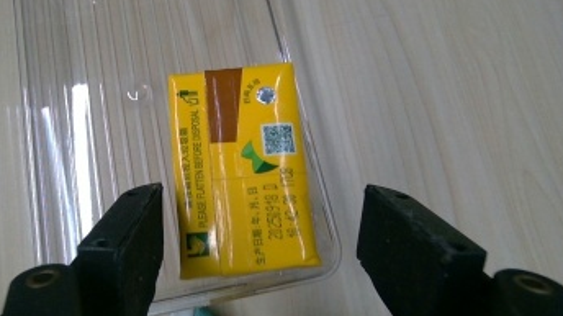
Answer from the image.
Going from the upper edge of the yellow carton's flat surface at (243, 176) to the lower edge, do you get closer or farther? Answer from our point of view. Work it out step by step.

Normal (right, down, forward): (0.13, -0.26, -0.96)
Result: Closer.

